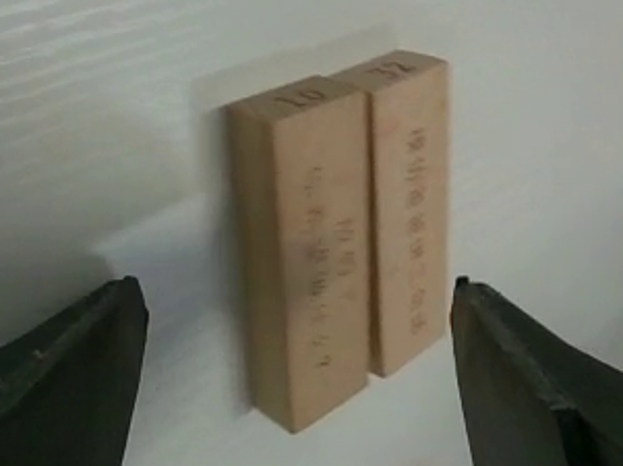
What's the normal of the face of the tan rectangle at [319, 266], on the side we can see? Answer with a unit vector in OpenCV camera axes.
[0.67, 0.33, -0.66]

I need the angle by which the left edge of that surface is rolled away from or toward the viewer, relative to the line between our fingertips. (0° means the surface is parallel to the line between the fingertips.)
43° toward

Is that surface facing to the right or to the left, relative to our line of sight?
right

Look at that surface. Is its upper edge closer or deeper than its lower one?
closer

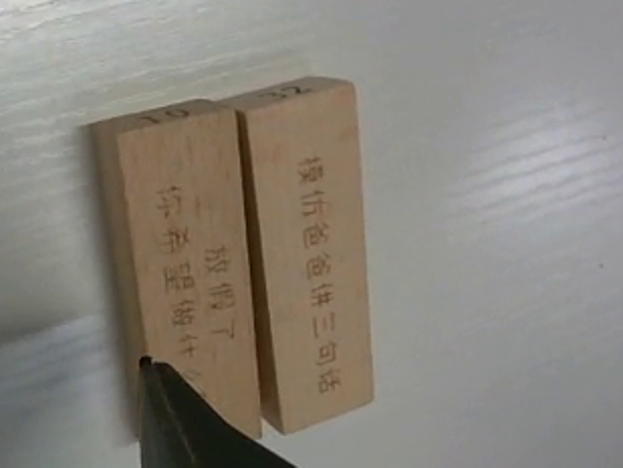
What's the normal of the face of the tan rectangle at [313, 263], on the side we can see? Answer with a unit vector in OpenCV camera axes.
[0.54, 0.27, -0.80]

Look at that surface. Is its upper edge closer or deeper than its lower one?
closer

